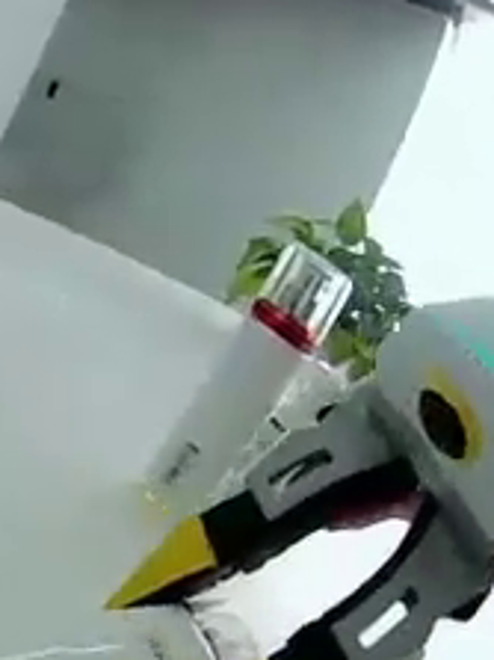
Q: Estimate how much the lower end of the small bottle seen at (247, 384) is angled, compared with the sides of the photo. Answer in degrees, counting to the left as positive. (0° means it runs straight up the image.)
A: 34
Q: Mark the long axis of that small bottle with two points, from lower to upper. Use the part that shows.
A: (158, 503) and (326, 259)
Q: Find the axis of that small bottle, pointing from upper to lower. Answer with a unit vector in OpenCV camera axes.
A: x=-0.58, y=0.82, z=0.01
